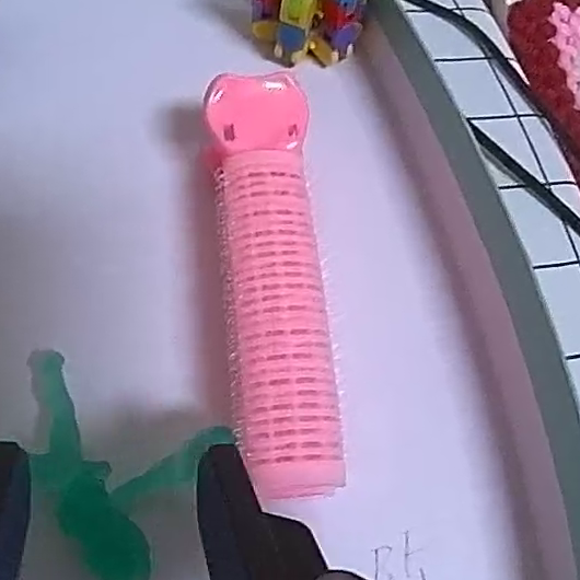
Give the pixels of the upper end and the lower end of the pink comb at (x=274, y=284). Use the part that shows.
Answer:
(x=245, y=71) and (x=292, y=498)
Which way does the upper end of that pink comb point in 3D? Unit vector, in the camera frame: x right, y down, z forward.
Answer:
x=-0.11, y=-0.91, z=0.40
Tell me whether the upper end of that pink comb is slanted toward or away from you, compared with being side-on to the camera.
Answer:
Away from me
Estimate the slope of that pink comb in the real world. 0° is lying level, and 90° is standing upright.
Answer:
4°
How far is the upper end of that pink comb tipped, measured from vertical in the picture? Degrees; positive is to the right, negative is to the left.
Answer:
-6
